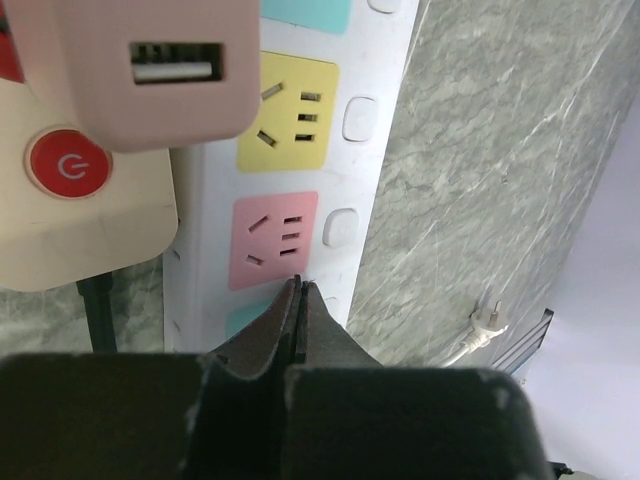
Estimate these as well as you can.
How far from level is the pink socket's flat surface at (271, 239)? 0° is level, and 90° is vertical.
1 deg
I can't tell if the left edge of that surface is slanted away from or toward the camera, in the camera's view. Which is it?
toward
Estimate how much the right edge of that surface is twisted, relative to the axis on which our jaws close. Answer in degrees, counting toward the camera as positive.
-41
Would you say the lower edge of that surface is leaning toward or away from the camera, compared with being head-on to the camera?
away
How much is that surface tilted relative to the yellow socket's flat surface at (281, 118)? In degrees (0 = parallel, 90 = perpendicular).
0 deg
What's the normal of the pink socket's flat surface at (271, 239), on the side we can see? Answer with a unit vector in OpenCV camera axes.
(0.64, 0.40, -0.65)
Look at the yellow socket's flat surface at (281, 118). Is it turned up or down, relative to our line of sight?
down
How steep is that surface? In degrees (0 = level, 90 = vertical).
1 deg
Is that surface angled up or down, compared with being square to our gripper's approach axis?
up
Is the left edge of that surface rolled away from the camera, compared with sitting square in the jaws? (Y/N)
N
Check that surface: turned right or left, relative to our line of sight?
right
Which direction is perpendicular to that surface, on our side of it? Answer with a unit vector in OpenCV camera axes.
(0.64, 0.40, -0.65)
